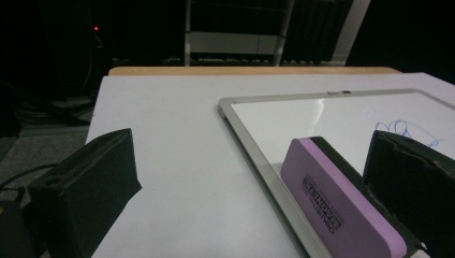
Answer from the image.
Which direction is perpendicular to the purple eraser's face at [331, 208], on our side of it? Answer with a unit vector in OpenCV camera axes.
(-0.94, 0.04, -0.35)

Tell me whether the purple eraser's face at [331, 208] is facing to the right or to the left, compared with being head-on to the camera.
Left.

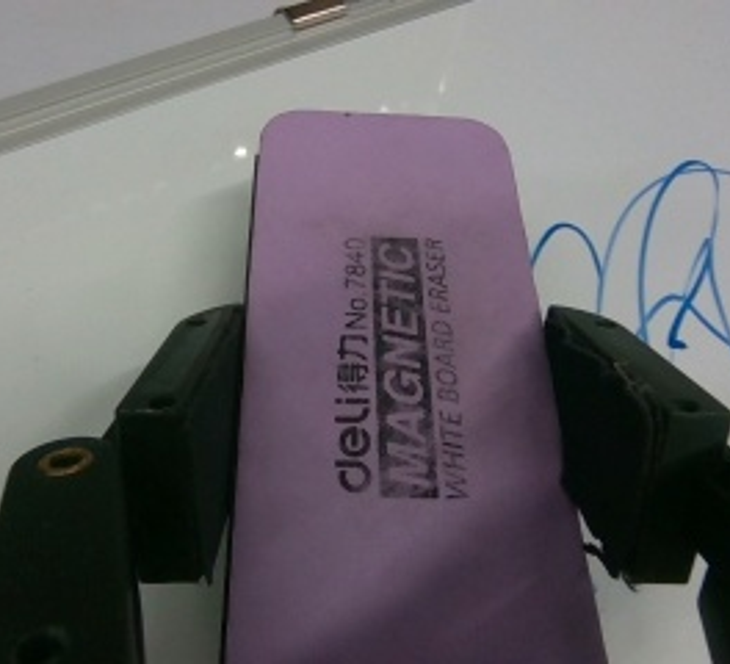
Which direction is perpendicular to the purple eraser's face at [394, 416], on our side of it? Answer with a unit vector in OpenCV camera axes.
(0.12, -0.44, -0.89)

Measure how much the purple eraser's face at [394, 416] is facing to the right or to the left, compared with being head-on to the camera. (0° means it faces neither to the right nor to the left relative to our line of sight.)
10 degrees right.

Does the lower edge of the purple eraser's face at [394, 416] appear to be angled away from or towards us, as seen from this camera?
Towards.

